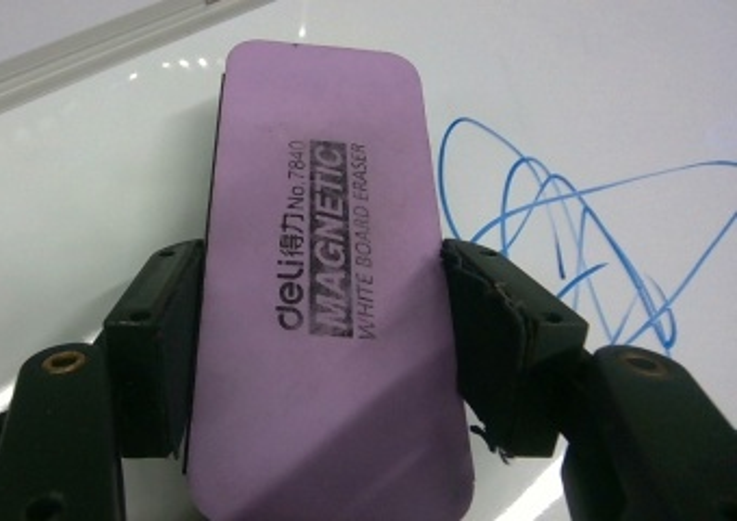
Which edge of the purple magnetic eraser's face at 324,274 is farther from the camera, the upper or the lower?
Upper.
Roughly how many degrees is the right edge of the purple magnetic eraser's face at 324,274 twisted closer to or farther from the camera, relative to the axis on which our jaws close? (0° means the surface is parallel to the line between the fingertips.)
Farther by 4 deg.
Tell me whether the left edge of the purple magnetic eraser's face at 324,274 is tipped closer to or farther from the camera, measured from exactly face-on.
Closer.
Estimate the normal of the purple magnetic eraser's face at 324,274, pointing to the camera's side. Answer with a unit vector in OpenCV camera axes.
(0.24, -0.35, -0.90)
